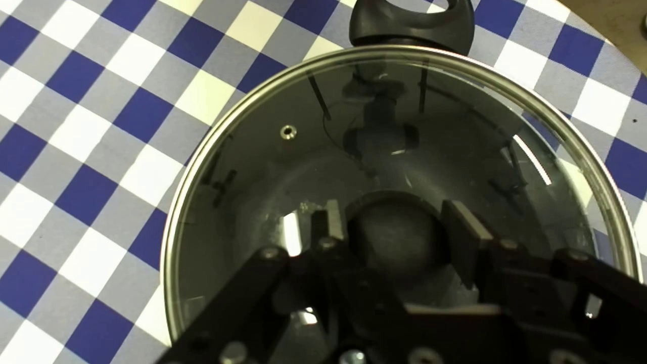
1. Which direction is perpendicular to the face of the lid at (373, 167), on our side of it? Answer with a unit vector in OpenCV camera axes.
(-0.11, -0.26, -0.96)
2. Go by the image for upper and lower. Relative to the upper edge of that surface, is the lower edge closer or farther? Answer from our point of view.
Closer.
